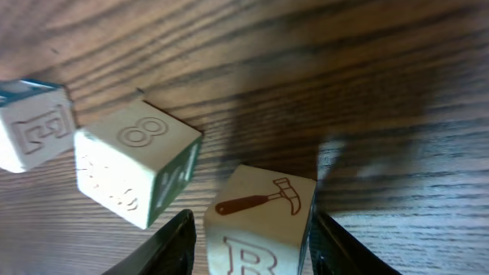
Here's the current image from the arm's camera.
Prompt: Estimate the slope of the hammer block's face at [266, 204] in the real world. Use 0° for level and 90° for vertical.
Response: 89 degrees

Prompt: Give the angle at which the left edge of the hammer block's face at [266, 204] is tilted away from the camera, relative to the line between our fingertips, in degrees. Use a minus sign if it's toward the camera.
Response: -2

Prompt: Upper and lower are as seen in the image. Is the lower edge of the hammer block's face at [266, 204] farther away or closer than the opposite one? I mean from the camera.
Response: closer

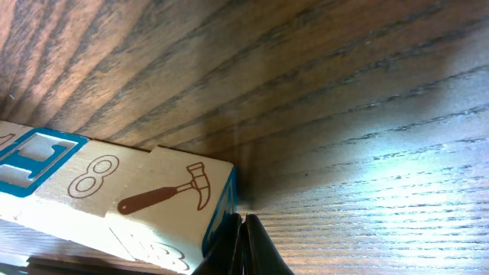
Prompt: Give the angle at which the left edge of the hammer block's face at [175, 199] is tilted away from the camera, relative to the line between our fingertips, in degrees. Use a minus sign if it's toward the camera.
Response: 2

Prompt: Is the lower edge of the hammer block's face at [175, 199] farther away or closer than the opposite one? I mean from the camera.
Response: closer

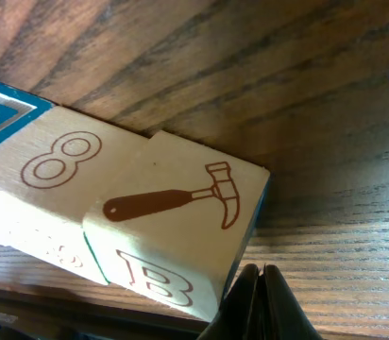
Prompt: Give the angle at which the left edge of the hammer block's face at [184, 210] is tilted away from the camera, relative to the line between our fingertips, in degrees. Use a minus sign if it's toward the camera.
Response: -6

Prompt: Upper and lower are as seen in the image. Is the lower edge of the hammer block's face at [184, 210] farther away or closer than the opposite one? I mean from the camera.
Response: closer

